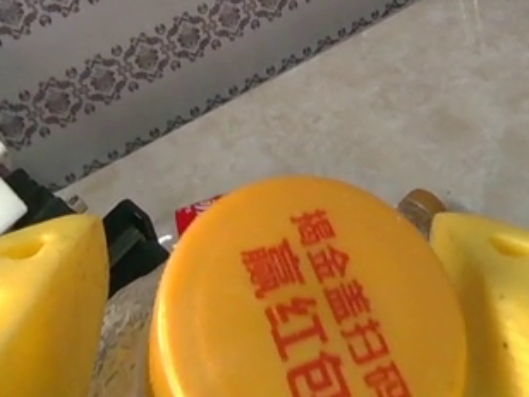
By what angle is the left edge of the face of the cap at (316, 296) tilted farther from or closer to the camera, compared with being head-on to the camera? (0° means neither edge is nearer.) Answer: Closer by 5 degrees
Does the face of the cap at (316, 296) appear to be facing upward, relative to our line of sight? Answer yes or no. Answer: Yes
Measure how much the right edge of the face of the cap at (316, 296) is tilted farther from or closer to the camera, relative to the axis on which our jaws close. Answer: Farther by 2 degrees
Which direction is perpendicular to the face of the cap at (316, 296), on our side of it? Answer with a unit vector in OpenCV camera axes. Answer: (0.03, -0.51, -0.86)
